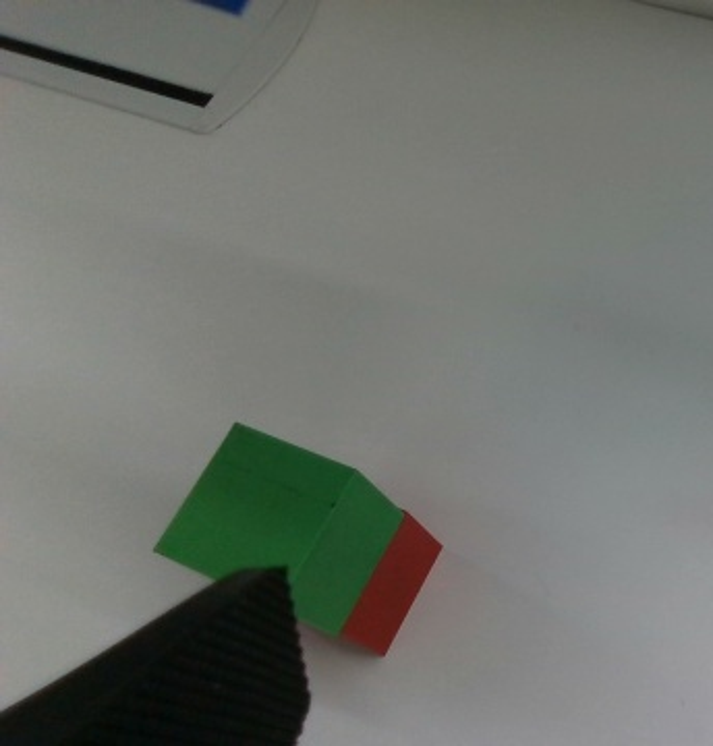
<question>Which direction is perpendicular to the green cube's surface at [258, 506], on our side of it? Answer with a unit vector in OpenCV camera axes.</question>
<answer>[-0.34, -0.35, -0.87]</answer>
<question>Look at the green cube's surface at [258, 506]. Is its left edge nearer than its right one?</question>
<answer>no</answer>
